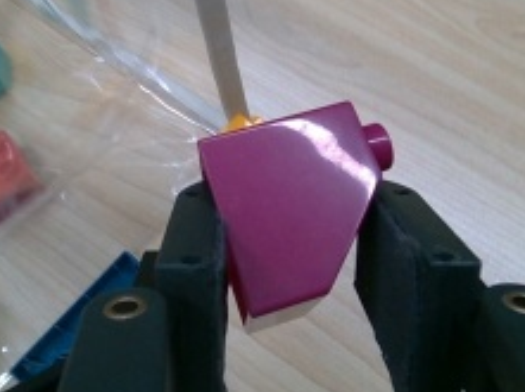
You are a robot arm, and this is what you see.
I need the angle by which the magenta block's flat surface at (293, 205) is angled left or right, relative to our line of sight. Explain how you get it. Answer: Normal (right, down, forward): (0.07, -0.27, -0.96)
Result: 7 degrees right
